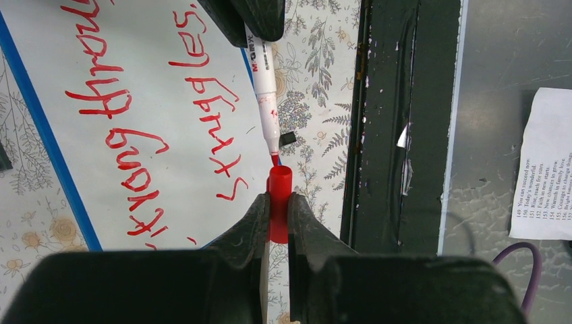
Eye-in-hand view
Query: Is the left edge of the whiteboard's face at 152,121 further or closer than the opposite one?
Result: Closer
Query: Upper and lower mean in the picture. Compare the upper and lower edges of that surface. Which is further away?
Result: Upper
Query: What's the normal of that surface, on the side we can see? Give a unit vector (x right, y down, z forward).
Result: (0.79, -0.18, -0.59)
